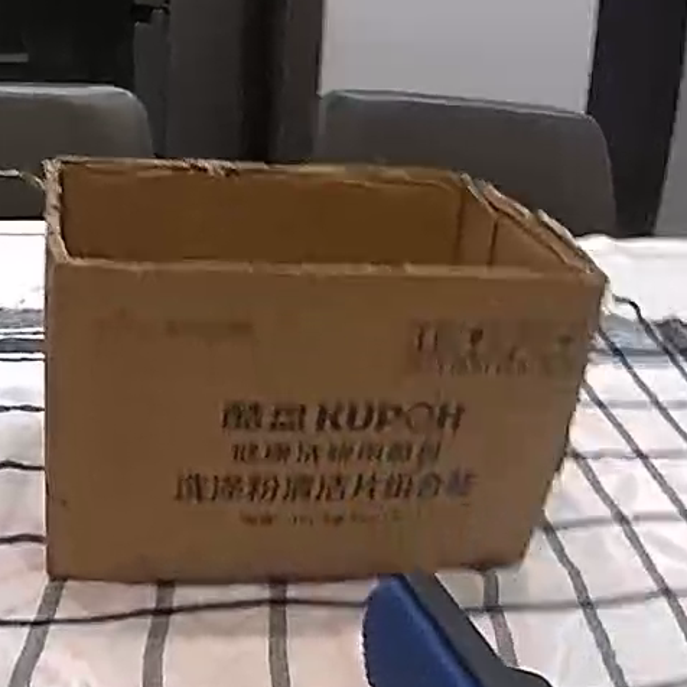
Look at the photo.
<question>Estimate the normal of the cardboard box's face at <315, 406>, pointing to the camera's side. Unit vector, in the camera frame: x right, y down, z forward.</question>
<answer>[0.27, 0.46, -0.85]</answer>
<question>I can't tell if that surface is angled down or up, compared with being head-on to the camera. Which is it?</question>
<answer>Down.</answer>
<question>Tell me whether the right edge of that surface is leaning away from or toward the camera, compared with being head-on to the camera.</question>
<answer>Away.</answer>
